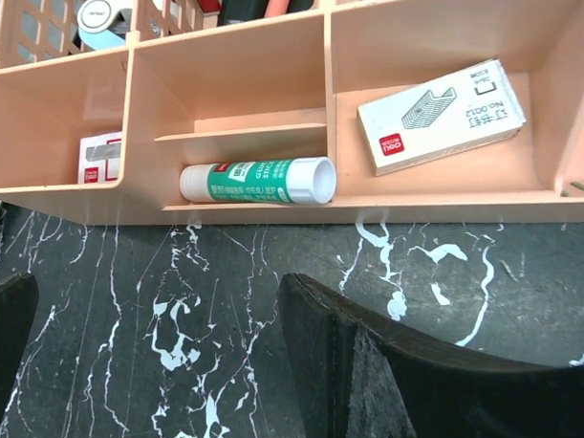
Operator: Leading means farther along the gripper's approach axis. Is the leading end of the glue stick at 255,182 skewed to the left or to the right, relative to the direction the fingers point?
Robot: to the left
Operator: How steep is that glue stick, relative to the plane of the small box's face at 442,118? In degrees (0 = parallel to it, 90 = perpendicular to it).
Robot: 25 degrees
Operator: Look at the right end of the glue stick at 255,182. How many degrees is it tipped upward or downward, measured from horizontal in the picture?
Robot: 2 degrees upward
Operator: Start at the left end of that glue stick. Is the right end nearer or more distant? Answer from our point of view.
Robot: nearer
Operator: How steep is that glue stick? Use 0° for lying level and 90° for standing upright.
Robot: 24 degrees
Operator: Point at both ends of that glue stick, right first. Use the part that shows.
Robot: 335,179 and 180,185
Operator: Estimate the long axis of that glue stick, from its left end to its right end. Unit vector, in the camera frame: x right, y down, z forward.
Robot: [0.85, 0.03, -0.53]
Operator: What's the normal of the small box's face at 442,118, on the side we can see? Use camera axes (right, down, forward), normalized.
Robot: [-0.11, -0.15, -0.98]
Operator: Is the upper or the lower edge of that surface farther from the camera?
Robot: the upper edge
